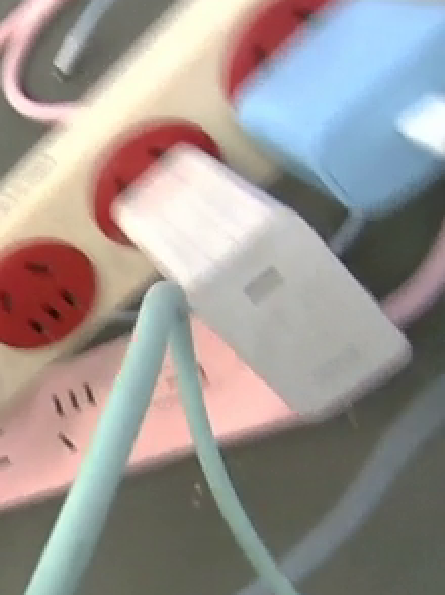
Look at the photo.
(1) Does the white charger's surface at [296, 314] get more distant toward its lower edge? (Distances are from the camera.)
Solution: yep
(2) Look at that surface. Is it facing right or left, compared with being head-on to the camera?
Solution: right
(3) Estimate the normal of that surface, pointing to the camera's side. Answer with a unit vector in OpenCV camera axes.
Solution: x=0.49, y=0.39, z=-0.78
